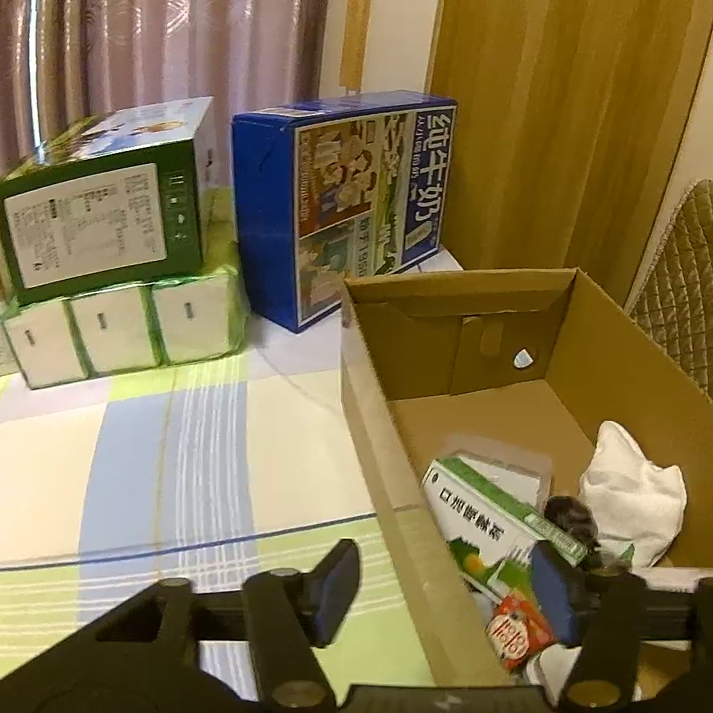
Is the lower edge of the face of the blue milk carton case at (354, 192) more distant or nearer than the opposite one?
more distant
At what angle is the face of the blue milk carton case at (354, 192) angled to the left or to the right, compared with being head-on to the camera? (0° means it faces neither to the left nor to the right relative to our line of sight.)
50 degrees right
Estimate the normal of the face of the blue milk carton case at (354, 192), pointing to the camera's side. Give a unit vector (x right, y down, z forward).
[0.77, 0.38, -0.52]
